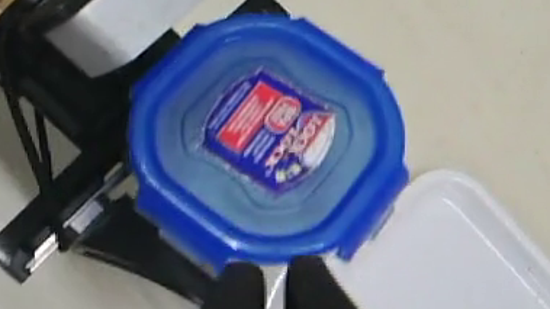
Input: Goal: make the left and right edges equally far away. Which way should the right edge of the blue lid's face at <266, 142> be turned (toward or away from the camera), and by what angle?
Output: turn it 5 deg toward the camera
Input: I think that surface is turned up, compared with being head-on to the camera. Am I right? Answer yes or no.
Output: yes
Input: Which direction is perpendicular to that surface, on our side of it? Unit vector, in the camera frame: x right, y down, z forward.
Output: [0.10, -0.37, -0.92]
